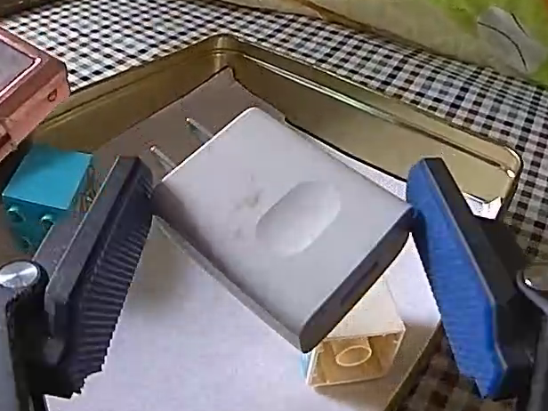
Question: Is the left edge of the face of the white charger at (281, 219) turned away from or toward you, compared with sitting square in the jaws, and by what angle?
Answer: Away from me by 6°.

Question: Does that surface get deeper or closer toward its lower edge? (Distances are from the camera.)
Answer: Closer.

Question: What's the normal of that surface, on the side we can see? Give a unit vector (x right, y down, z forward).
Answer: (-0.11, -0.45, -0.89)

